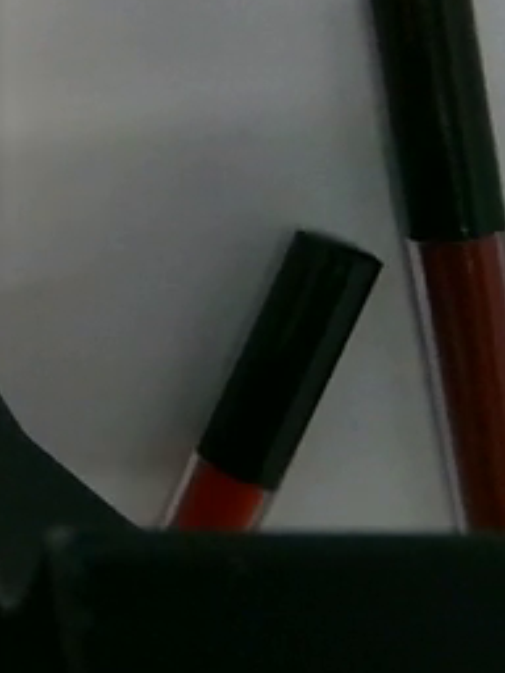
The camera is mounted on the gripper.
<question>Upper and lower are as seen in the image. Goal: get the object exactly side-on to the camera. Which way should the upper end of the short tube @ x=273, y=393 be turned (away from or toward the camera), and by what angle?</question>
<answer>turn it away from the camera by 12°</answer>
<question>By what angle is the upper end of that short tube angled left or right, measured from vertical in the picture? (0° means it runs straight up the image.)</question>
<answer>right by 25°</answer>
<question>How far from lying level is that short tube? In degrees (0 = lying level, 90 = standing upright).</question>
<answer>1°</answer>
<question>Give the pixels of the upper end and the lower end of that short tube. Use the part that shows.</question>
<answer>x=342, y=241 and x=203, y=544</answer>
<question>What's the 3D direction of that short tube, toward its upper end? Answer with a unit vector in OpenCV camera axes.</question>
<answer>[0.40, -0.90, -0.16]</answer>
